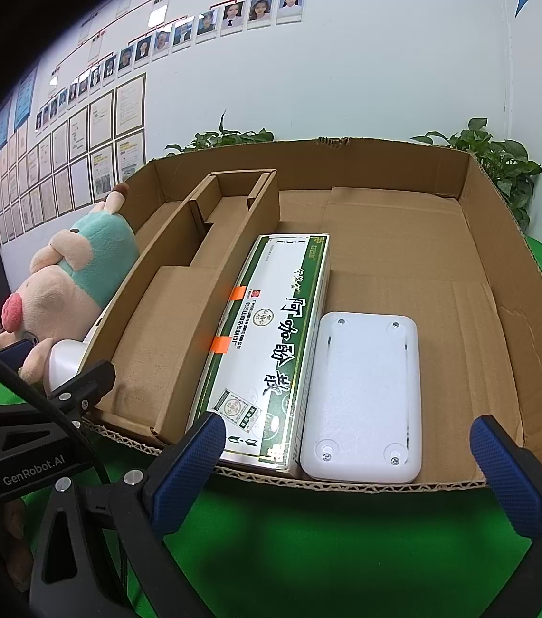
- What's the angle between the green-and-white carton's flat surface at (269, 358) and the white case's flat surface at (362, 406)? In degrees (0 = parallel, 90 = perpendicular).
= 2 degrees
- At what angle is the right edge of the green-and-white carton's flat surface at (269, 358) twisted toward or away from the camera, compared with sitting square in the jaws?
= 0 degrees
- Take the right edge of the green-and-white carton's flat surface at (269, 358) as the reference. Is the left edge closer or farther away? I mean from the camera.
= Farther away
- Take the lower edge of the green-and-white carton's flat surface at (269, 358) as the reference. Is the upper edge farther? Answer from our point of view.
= Yes
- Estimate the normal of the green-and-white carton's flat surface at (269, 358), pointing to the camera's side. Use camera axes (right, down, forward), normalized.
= x=-0.19, y=-0.64, z=-0.75
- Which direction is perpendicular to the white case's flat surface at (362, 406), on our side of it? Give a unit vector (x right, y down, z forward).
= x=-0.17, y=-0.65, z=-0.74
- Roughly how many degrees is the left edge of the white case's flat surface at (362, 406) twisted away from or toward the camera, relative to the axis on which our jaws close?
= Toward the camera by 1 degree
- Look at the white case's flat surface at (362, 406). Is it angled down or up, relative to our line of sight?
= Up
